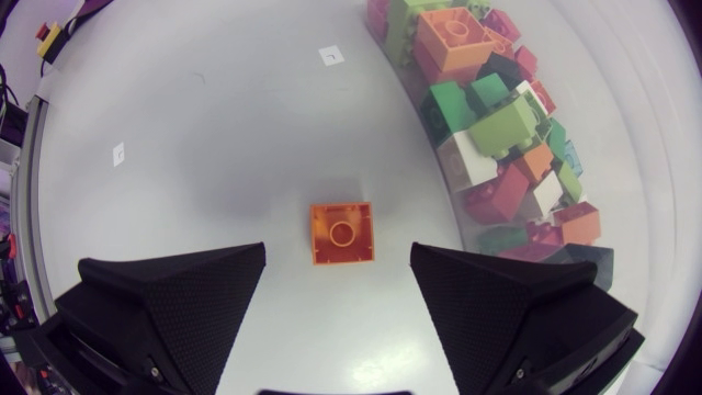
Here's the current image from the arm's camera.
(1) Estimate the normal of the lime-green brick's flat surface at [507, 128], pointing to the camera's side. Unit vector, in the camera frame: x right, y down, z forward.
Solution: (-0.94, 0.33, -0.02)
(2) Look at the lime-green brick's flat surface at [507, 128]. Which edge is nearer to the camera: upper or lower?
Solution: Upper
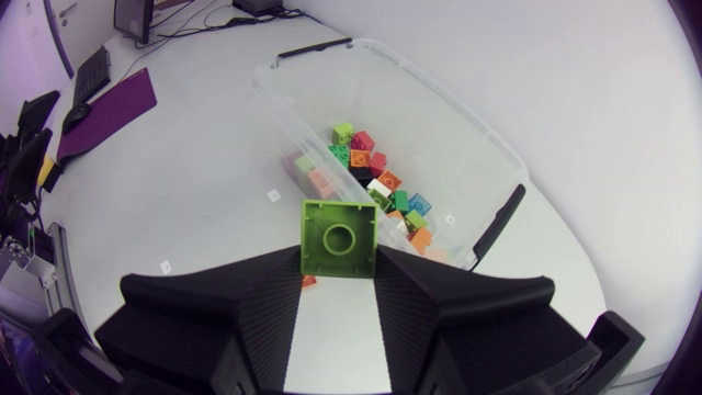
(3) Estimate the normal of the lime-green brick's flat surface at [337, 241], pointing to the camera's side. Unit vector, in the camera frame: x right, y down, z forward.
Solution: (0.08, -0.12, -0.99)
